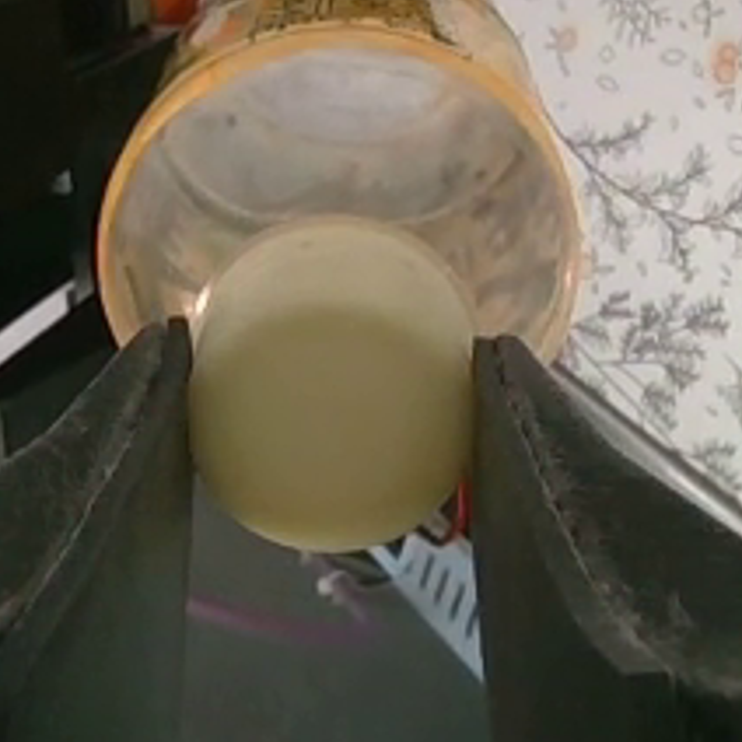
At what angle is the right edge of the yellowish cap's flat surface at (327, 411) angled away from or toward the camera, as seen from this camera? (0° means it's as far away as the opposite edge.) 2° away
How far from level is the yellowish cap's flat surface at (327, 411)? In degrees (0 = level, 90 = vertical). 57°
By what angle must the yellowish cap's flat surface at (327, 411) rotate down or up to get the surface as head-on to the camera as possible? Turn it 16° up
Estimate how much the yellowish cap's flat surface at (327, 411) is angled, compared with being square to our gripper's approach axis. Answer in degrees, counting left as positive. -4
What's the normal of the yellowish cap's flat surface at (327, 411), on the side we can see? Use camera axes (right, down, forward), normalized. x=0.06, y=0.24, z=-0.97
